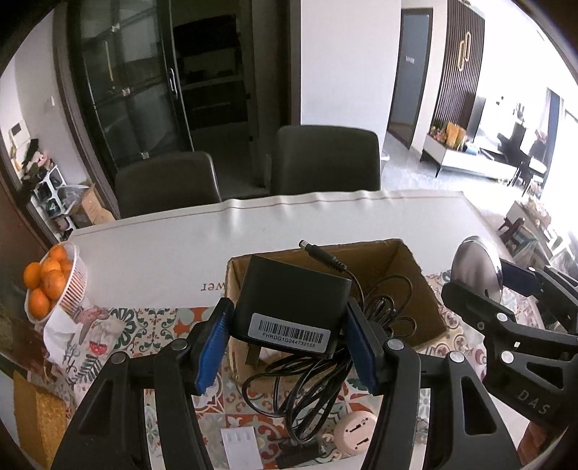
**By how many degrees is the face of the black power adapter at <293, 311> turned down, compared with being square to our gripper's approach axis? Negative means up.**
-32

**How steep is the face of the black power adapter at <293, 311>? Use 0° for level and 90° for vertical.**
24°.

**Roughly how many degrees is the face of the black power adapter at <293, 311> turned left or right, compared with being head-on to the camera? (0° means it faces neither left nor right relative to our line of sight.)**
Right by 6°.

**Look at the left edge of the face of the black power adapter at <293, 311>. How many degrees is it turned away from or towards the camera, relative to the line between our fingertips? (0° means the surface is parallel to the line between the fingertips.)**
Towards by 3°.

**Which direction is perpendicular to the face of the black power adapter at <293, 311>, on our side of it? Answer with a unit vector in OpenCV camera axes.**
x=0.08, y=-0.33, z=-0.94

